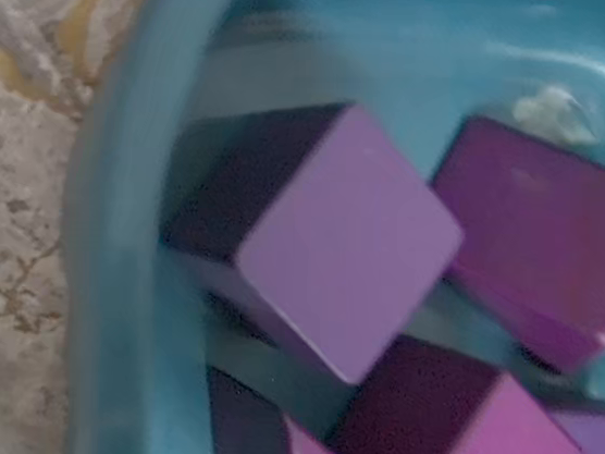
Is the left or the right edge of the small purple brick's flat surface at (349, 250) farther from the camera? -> The right edge
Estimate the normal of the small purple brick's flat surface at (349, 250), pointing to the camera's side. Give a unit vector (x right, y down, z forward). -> x=0.50, y=0.10, z=-0.86
